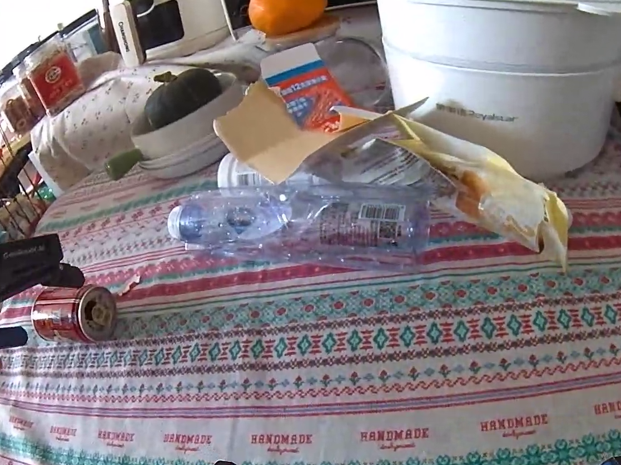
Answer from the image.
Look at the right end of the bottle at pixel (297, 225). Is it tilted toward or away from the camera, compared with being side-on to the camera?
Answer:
Toward
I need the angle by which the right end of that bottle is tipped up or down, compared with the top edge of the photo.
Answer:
0 degrees
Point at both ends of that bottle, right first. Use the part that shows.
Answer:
(428, 229) and (167, 229)
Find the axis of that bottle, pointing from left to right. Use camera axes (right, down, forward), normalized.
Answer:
[0.84, 0.03, -0.54]
